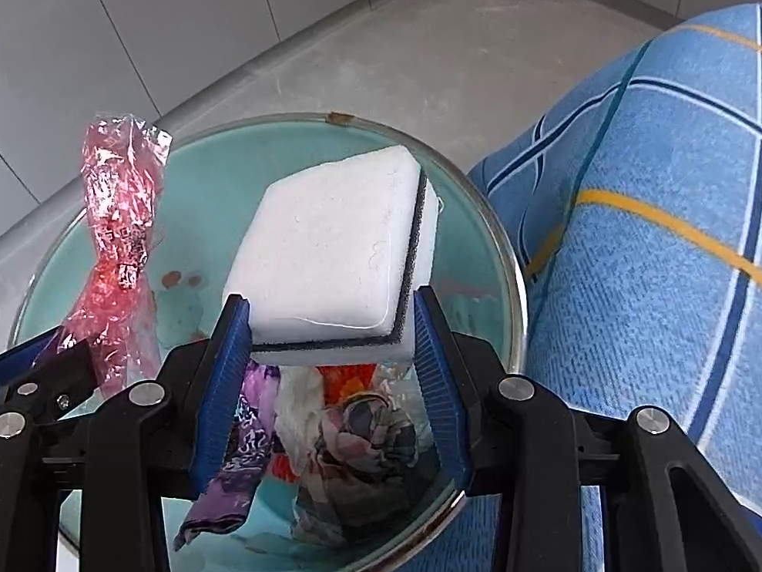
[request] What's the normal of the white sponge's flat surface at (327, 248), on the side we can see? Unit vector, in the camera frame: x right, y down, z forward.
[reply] (-0.31, -0.48, -0.82)
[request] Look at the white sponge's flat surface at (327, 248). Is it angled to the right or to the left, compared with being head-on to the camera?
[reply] left
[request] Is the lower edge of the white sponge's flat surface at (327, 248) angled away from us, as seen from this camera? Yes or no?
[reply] no
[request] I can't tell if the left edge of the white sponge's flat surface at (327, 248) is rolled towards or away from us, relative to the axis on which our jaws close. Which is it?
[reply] away
